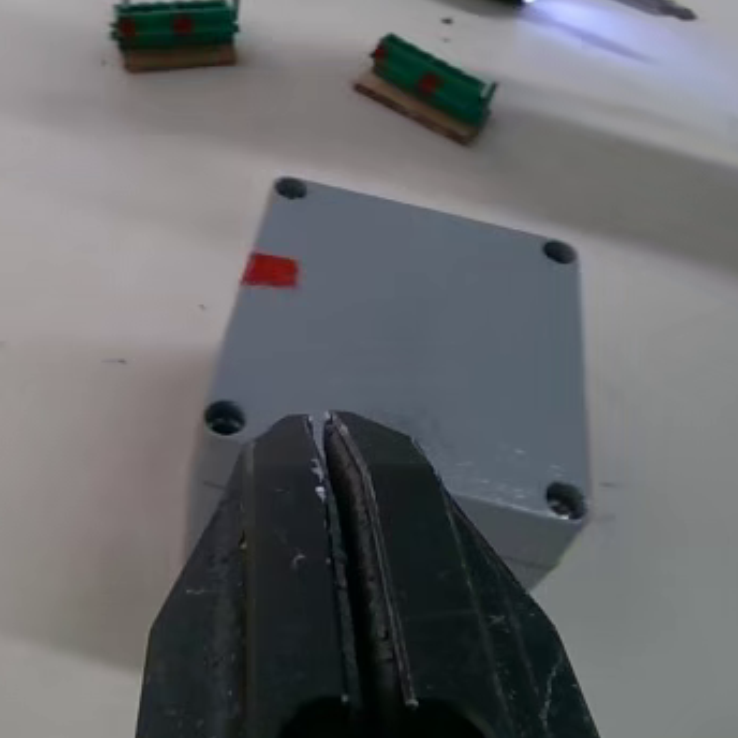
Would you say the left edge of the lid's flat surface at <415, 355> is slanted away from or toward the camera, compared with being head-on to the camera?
toward
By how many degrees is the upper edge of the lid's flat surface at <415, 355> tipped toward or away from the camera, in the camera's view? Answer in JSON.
{"direction": "away", "degrees": 42}
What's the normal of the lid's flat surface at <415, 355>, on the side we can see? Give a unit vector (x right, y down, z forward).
(0.20, -0.64, -0.74)
